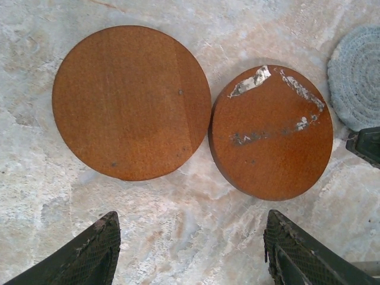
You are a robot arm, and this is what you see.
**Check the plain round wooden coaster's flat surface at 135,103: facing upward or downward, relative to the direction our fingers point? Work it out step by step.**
Normal (right, down, forward): (0.23, -0.05, -0.97)
Fingers: (0.00, -0.46, 0.89)
Result: Upward.

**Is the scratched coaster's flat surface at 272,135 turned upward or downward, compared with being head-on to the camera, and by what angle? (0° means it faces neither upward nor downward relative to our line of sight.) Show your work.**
Normal (right, down, forward): (0.23, -0.05, -0.97)
Result: Upward by 5°.

